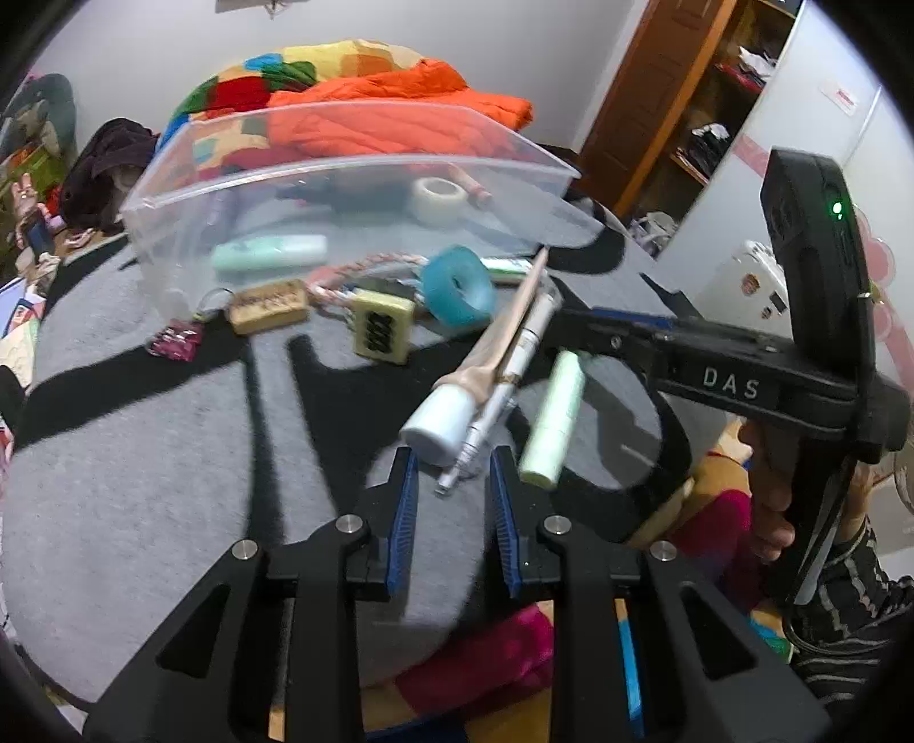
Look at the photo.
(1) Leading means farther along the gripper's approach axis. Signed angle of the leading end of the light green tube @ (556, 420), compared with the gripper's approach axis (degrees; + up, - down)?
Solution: 28
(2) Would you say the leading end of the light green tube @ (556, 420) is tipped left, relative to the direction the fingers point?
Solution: no
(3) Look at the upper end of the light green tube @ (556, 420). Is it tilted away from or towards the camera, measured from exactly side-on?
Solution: away
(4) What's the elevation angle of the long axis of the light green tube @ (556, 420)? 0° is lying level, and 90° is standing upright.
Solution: 3°
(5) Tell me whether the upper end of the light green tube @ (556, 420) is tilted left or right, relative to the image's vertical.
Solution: right
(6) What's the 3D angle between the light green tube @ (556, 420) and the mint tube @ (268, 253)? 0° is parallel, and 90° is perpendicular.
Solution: 37°
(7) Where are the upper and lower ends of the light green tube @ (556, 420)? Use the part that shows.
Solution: (575, 352) and (534, 486)
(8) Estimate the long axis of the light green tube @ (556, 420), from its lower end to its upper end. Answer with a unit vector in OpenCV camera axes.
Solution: x=0.40, y=-0.63, z=0.66
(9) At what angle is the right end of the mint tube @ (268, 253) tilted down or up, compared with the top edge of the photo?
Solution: 4° up
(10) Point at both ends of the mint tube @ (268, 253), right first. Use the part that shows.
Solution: (327, 250) and (211, 259)
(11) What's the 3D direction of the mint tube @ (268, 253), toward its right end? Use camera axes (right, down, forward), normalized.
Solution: x=0.81, y=-0.15, z=0.57
